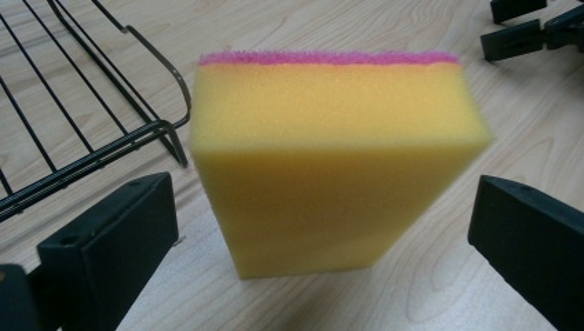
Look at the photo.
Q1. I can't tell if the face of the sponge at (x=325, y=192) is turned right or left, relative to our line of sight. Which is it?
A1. right

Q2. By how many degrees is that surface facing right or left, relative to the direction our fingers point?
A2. 7° right

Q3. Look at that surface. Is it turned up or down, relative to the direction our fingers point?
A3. down

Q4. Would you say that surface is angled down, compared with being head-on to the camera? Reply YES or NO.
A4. YES

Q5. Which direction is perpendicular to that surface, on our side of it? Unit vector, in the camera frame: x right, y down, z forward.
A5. (0.09, 0.83, -0.55)

